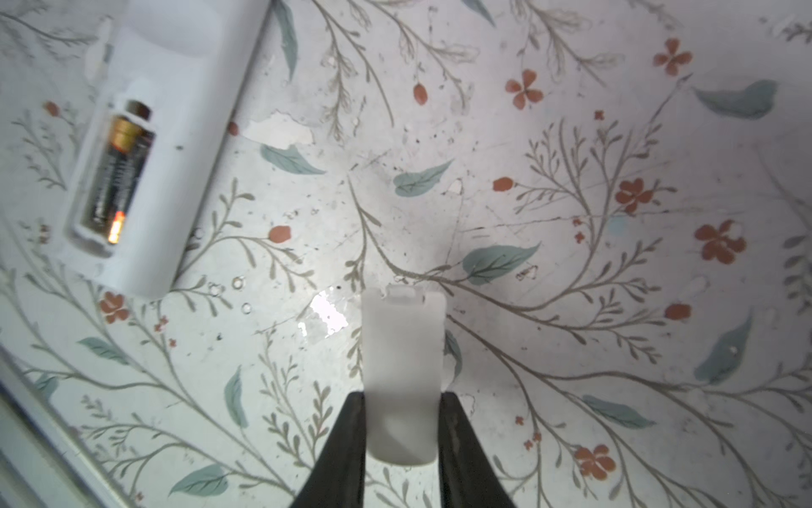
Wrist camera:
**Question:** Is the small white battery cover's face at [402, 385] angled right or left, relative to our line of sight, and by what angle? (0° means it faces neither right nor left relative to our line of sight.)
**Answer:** Right by 2 degrees

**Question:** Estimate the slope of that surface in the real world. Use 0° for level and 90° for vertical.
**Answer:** 13 degrees

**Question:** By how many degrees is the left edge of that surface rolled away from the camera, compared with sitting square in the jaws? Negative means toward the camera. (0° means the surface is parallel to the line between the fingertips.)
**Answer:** -1

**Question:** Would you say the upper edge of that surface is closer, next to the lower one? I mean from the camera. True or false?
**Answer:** True

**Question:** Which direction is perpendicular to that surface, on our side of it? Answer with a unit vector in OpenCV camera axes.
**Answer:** (0.04, 0.25, -0.97)

